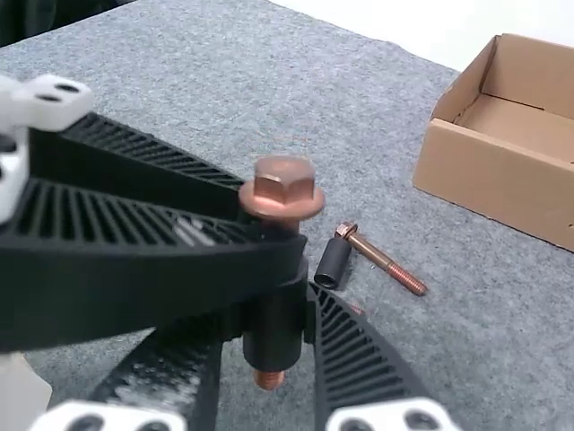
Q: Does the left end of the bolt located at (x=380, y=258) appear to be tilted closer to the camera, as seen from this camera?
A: no
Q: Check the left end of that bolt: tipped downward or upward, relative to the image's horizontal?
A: upward
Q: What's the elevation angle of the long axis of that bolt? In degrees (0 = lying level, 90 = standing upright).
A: 6°
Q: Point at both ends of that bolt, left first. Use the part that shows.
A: (x=338, y=225) and (x=424, y=293)
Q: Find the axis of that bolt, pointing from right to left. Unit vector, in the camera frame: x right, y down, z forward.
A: x=-0.69, y=-0.59, z=0.42
